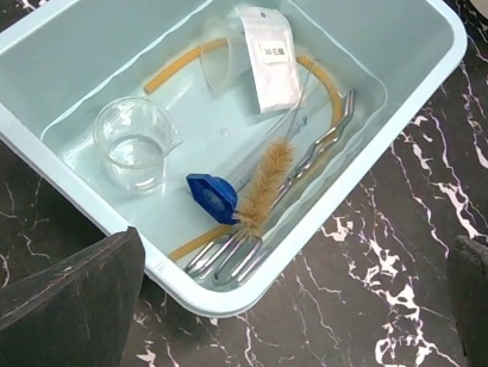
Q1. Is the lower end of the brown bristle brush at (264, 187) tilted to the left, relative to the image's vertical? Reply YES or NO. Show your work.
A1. Ends: lower (243, 235); upper (286, 139)
Result: YES

